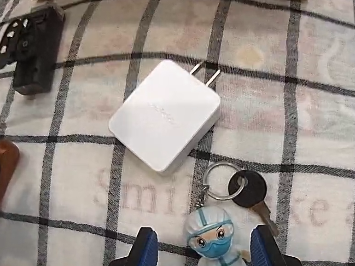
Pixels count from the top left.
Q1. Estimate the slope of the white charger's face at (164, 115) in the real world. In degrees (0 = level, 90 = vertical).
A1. 0°

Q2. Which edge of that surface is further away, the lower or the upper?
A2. the upper edge

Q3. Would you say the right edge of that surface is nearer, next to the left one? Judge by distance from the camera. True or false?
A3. true

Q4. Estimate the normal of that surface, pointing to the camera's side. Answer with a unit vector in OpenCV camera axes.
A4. [-0.14, -0.23, -0.96]

